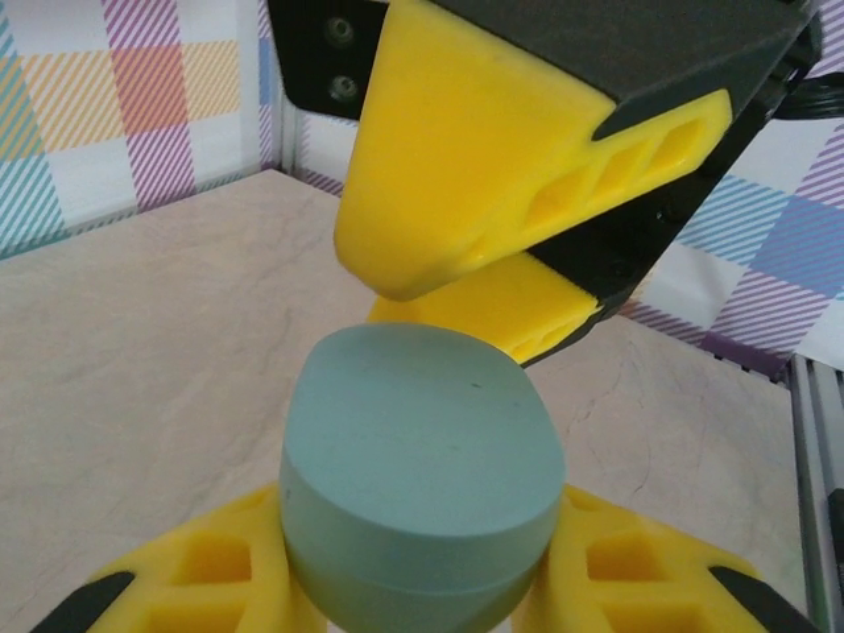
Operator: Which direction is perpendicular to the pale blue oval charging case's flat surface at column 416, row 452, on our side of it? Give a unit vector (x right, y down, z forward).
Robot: (0.14, -0.83, -0.54)
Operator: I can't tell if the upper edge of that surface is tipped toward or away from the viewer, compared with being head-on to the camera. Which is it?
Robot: away
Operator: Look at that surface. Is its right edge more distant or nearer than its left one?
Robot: more distant
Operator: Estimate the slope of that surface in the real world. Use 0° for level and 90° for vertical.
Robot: 3°
